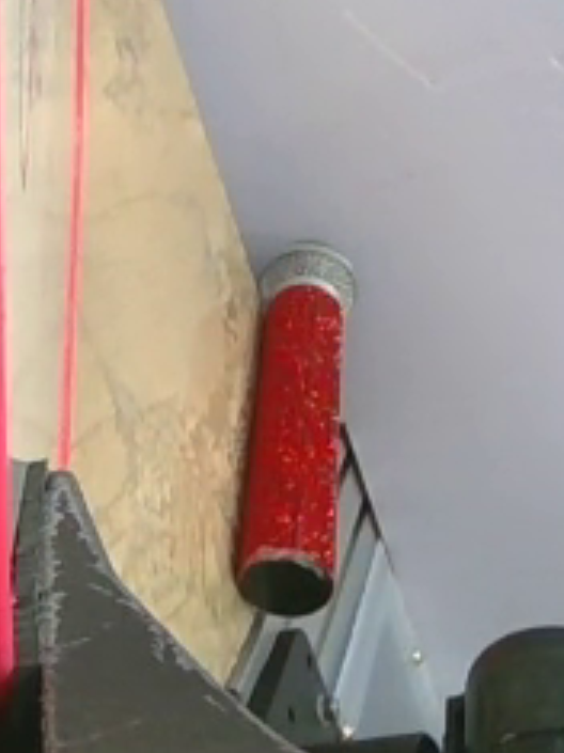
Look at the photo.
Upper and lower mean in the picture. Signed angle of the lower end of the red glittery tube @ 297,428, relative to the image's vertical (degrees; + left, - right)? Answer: 3
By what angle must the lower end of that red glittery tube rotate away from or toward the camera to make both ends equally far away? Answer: turn it 48 degrees away from the camera
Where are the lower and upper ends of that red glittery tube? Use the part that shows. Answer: 287,616 and 306,244
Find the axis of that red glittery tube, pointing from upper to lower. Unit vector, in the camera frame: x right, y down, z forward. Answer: x=-0.05, y=0.65, z=-0.76
